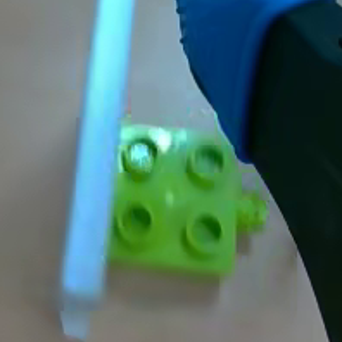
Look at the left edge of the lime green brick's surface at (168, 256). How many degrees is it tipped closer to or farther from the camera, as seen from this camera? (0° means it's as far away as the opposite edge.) 7 degrees closer to the camera.
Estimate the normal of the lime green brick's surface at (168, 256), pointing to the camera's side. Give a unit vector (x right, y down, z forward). x=0.13, y=-0.12, z=-0.98
